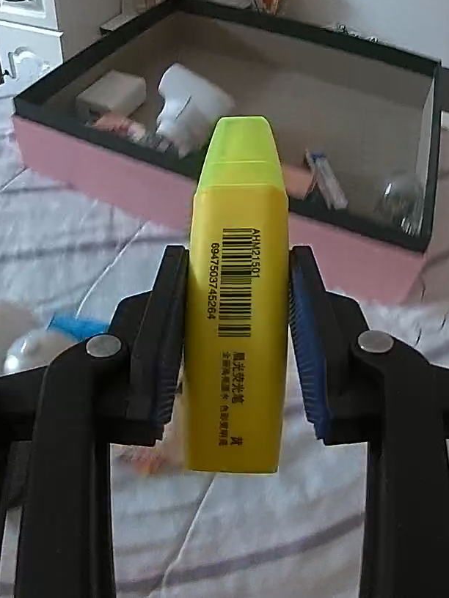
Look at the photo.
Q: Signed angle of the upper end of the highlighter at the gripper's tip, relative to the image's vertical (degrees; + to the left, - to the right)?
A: -4
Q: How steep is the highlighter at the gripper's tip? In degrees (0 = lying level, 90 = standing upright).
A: 17 deg
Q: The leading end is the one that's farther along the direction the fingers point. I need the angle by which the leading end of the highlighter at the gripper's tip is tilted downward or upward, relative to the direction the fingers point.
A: Up by 41 deg
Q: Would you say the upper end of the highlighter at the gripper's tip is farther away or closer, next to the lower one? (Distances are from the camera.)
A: Farther away
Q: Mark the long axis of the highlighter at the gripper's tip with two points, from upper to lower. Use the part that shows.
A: (249, 116) and (226, 473)
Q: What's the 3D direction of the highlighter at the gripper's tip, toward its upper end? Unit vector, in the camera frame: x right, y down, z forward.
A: x=0.07, y=-0.96, z=0.25
